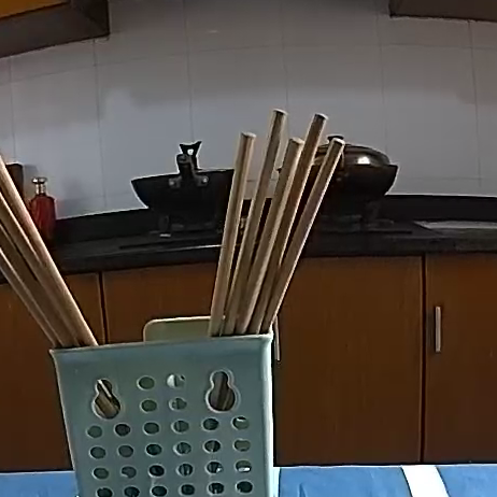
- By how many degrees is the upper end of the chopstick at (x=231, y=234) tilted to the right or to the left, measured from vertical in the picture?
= 10° right.
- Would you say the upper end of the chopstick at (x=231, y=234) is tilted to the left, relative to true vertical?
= No.
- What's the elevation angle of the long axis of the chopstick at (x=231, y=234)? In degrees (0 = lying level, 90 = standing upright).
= 69°.
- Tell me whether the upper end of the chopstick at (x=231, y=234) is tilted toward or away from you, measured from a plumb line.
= Toward.
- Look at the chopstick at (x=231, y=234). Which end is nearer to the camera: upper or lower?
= Upper.
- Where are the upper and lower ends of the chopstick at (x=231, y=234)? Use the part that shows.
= (x=248, y=134) and (x=214, y=335)
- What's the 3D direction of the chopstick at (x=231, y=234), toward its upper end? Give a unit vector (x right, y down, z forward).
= [0.16, -0.93, -0.34]
